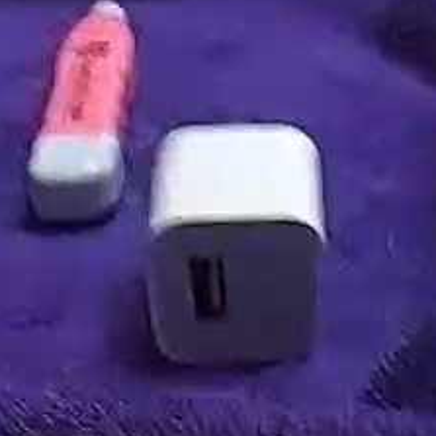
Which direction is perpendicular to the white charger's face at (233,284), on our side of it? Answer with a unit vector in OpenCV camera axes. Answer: [-0.01, 0.46, -0.89]
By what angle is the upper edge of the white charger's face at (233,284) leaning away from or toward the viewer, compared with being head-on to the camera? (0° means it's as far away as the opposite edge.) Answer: toward the viewer by 30 degrees
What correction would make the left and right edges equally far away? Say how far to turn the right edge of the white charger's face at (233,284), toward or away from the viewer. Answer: 0 degrees
